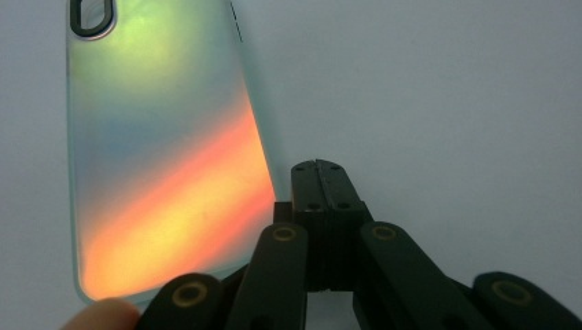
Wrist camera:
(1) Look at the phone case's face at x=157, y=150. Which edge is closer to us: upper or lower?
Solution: Lower.
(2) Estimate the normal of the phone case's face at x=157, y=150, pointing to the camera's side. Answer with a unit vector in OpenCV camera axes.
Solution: (-0.01, -0.31, -0.95)
